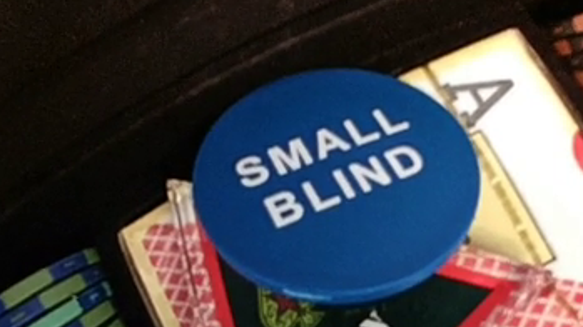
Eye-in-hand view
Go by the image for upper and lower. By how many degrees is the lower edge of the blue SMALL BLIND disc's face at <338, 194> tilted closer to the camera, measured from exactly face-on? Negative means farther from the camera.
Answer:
33
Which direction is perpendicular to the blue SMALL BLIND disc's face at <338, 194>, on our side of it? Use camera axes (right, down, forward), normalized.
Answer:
(-0.06, -0.59, -0.80)
